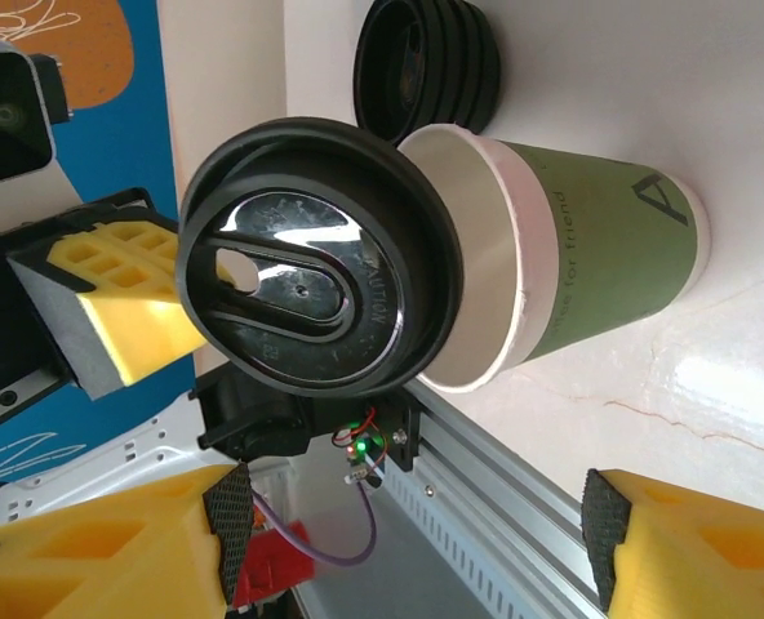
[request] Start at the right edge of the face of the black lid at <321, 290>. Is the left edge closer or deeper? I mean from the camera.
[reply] deeper
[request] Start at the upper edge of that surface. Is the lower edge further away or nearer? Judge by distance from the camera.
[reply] further away
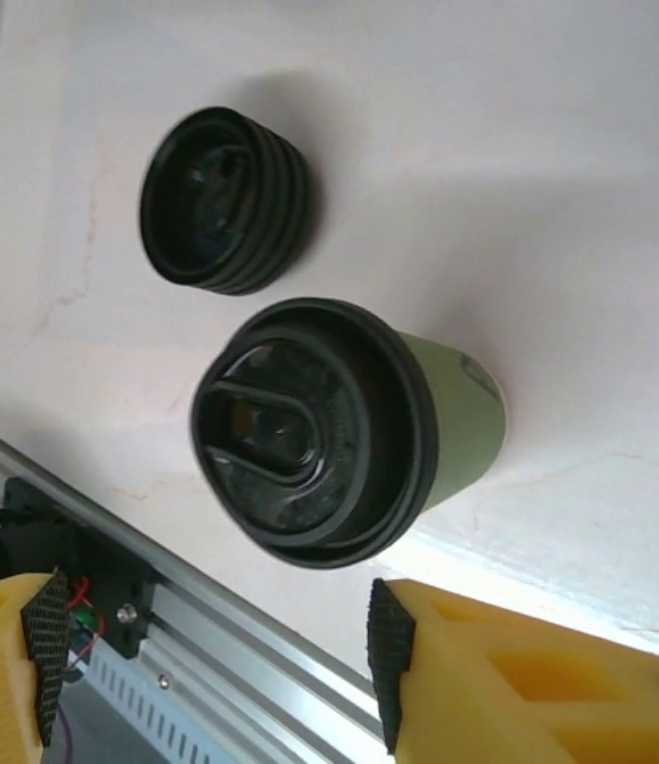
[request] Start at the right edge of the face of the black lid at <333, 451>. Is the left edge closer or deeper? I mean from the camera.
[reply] deeper
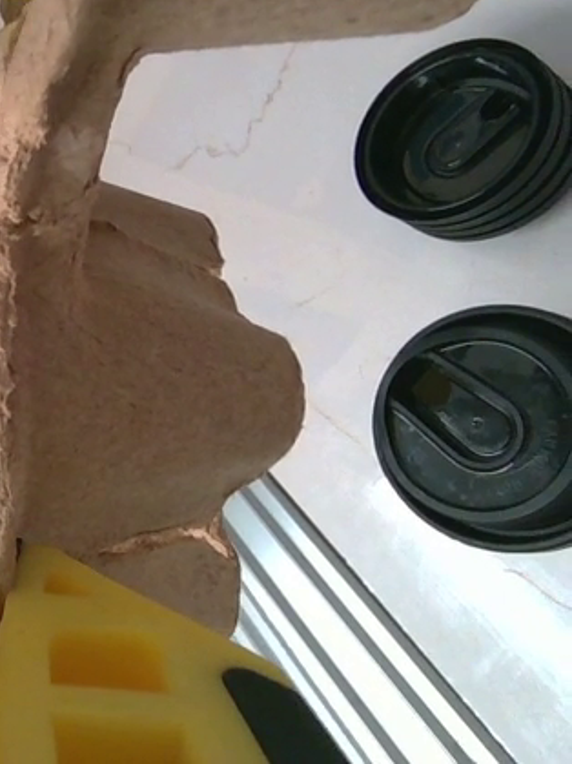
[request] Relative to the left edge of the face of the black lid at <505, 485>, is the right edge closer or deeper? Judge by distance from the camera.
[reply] closer
